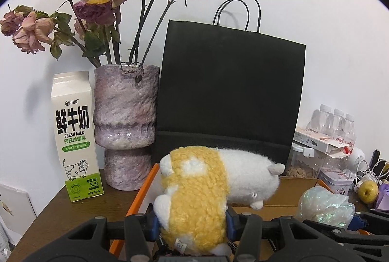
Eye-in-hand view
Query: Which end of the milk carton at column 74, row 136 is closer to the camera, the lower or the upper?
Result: The upper end
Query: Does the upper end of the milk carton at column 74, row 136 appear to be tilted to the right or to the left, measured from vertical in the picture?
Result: To the left
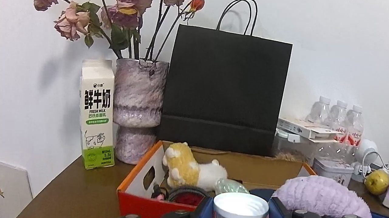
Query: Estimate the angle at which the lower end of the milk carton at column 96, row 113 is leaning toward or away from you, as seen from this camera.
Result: 11° away from me
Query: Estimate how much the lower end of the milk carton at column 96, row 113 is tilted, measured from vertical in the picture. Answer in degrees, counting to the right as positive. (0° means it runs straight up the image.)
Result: 0
